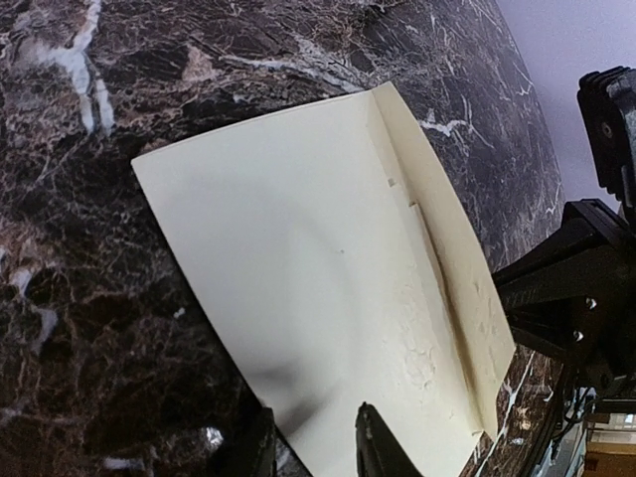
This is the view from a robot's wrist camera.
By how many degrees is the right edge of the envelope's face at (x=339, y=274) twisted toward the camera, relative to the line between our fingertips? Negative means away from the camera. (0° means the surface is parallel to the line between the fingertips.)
-38
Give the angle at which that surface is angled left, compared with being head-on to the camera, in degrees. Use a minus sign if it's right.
-42
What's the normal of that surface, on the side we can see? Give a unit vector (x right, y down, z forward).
x=0.62, y=-0.13, z=-0.78
